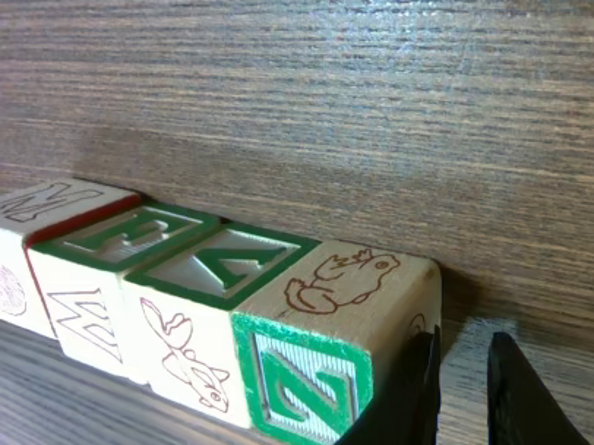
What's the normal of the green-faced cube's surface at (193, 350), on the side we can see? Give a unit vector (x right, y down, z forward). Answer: [-0.62, 0.38, -0.69]
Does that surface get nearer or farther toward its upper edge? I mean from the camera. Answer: Nearer
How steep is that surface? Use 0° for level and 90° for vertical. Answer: 1°
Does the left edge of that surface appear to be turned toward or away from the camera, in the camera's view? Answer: Away from the camera
